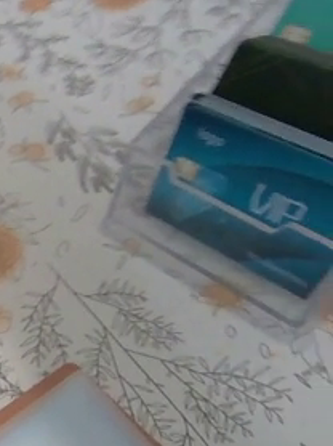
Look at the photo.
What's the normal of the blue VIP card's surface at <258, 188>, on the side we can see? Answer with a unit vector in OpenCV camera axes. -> x=-0.52, y=0.19, z=-0.83
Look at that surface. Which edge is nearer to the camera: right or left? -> the right edge
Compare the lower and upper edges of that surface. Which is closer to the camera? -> the upper edge
